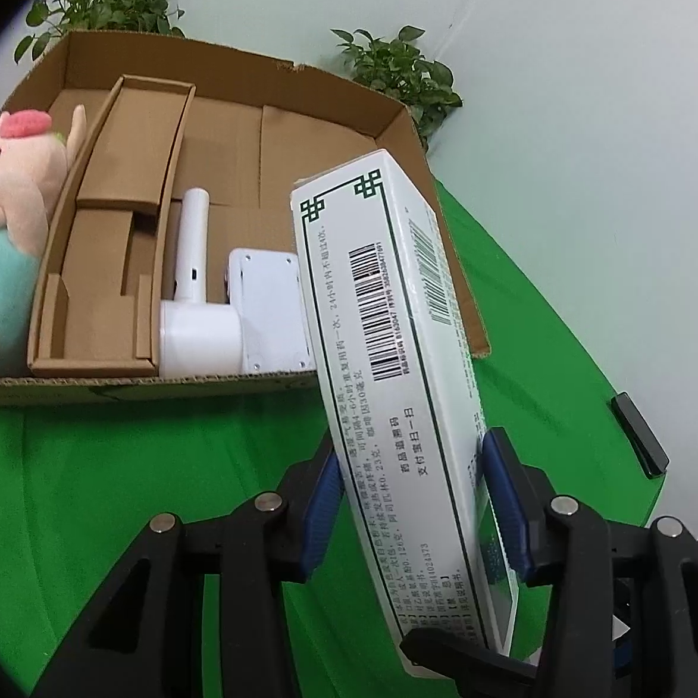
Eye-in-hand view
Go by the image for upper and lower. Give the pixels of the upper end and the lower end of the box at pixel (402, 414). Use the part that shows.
(346, 156) and (469, 664)
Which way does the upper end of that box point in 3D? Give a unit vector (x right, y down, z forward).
x=-0.21, y=-0.97, z=0.12
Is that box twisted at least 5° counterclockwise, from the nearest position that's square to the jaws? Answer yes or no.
yes
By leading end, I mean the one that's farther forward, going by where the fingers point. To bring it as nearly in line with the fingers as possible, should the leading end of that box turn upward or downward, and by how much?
turn it downward by 68°
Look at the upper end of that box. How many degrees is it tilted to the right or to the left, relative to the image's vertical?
to the left by 14°
